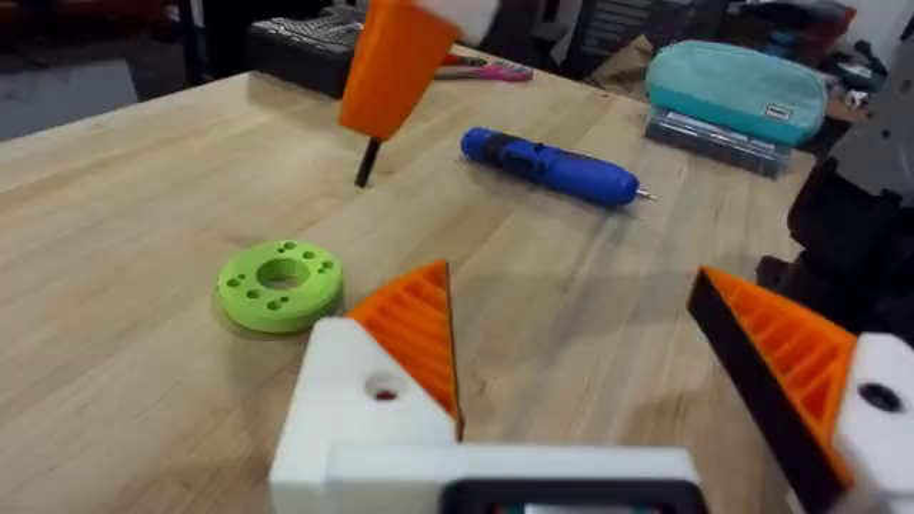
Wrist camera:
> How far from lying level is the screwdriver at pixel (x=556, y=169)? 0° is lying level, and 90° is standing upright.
1°
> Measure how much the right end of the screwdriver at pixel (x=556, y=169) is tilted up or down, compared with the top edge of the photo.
down by 18°
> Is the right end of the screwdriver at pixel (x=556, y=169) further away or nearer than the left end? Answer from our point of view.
nearer
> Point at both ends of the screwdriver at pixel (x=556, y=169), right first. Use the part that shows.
(x=656, y=200) and (x=461, y=139)
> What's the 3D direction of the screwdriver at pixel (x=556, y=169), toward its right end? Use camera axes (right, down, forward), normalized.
x=0.90, y=0.35, z=-0.26
